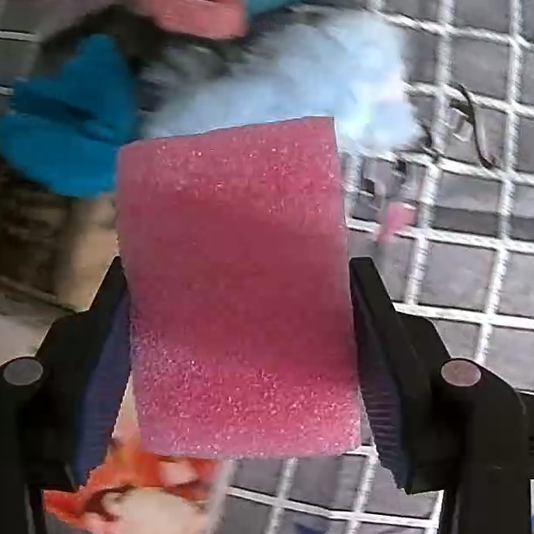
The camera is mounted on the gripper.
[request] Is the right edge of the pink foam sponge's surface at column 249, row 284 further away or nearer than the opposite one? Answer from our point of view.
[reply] Nearer.
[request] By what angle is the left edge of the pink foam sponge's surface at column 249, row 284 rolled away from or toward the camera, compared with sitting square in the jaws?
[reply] Away by 14 degrees.
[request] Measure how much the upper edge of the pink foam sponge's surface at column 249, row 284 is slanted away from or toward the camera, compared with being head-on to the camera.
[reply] Toward by 6 degrees.
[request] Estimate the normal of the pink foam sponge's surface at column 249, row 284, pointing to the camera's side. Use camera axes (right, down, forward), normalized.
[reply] (-0.20, 0.07, -0.98)
